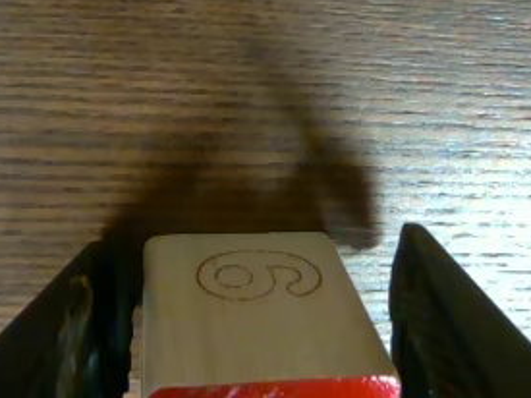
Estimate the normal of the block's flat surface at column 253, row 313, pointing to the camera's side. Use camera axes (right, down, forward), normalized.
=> x=0.06, y=-0.85, z=-0.52
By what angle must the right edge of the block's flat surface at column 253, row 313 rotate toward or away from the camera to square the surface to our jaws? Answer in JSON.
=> {"turn": "toward", "degrees": 2}
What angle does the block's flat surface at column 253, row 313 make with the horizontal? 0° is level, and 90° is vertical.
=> 87 deg
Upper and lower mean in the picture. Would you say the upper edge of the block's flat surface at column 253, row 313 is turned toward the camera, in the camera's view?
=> no
